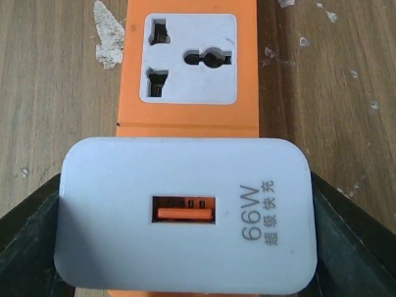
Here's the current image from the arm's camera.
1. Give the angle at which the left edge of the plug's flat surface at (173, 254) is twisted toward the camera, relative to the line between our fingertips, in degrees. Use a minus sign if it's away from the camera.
-2
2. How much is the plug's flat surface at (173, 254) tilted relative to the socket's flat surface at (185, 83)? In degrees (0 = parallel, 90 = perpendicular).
4 deg
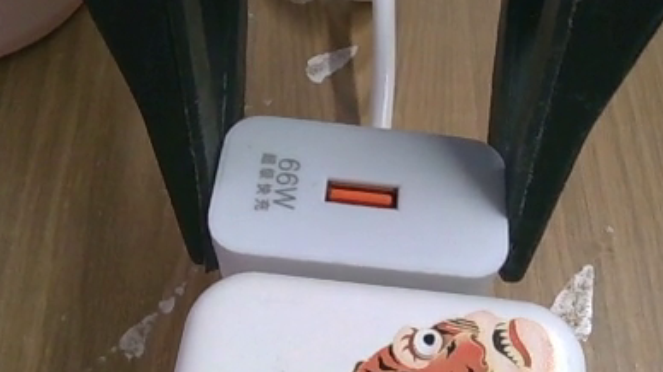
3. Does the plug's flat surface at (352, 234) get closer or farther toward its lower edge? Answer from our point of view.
closer
